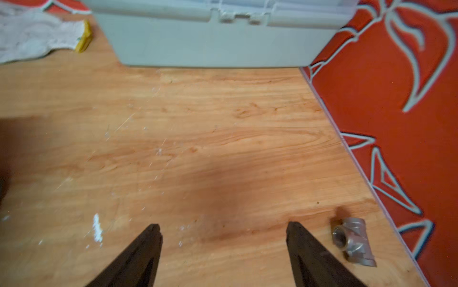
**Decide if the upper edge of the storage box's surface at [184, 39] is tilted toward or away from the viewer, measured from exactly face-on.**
toward

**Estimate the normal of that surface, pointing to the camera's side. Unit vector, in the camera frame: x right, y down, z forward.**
[0.16, 0.94, -0.30]

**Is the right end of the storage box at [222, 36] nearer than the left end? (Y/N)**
N

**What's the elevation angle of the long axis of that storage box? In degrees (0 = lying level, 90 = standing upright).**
4 deg

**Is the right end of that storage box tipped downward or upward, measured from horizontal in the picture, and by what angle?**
1 deg up

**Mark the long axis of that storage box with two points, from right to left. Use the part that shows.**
[348, 33] and [96, 40]

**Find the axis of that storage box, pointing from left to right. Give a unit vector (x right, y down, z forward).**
[0.97, -0.13, 0.20]

